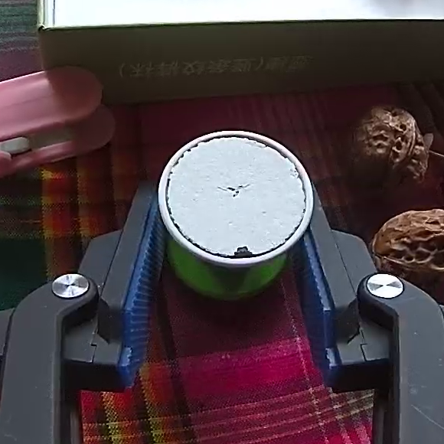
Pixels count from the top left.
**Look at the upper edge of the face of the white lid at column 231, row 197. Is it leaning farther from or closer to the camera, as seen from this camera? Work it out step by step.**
Normal (right, down, forward): (0.05, -0.39, -0.92)
Result: farther from the camera

